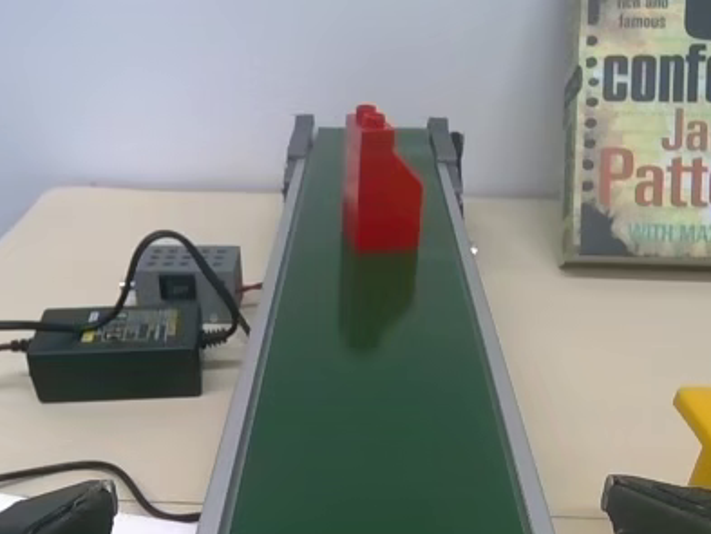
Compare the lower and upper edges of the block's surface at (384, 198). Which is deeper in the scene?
the lower edge
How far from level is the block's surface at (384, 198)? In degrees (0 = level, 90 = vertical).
87°
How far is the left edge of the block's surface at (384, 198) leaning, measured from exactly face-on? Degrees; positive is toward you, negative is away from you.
13
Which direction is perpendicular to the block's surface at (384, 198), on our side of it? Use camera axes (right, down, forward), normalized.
[0.17, 0.45, -0.88]
